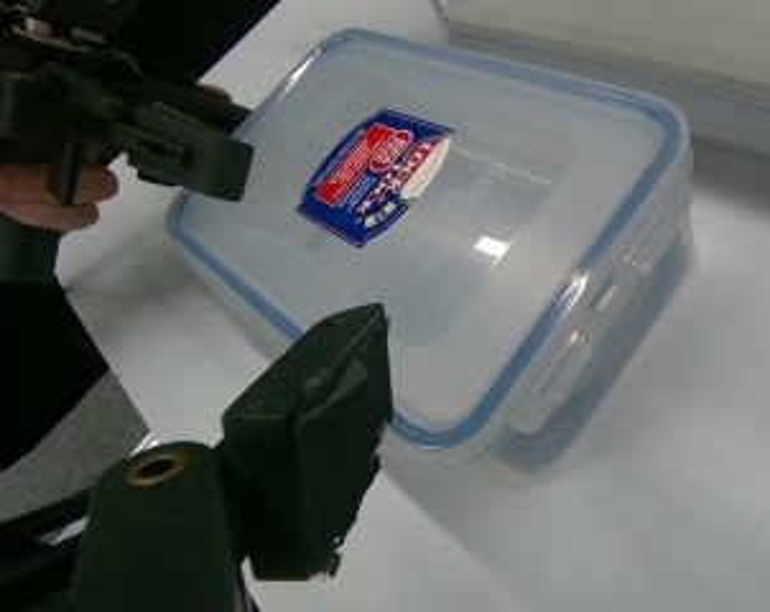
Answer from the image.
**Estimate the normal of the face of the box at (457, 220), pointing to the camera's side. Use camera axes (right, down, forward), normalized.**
[-0.54, -0.46, -0.71]

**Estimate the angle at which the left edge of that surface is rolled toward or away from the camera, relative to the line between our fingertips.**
20 degrees away from the camera

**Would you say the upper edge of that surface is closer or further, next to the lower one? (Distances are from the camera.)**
further

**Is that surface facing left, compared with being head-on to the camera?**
yes

